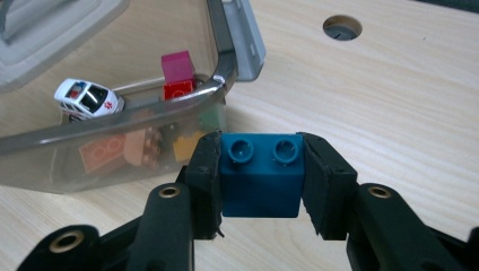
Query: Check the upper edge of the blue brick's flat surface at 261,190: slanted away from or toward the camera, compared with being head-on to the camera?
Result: toward the camera
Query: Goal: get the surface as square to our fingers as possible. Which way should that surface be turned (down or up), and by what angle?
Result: turn it 8° up
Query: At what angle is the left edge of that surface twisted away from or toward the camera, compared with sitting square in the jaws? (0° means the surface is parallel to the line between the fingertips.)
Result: 2° away from the camera
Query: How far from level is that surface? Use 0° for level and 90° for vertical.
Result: 52°
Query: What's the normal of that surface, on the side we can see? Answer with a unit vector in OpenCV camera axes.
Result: (-0.04, 0.44, -0.90)
